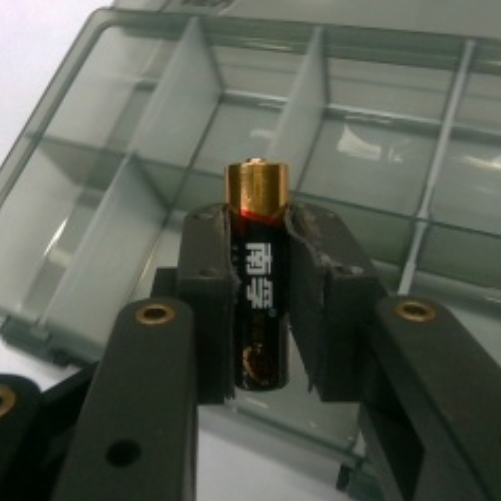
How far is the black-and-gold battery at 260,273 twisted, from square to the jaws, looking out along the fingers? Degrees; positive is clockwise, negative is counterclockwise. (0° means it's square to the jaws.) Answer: -2
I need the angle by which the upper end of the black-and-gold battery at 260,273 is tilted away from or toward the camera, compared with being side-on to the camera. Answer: 8° toward the camera.
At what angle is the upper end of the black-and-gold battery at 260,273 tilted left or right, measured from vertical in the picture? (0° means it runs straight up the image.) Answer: 1° left.
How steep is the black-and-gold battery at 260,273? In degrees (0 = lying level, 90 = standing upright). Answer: 27°.
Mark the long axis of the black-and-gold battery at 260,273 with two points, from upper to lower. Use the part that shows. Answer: 258,159 and 262,389
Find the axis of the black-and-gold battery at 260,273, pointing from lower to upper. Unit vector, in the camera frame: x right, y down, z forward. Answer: (-0.02, -1.00, -0.08)
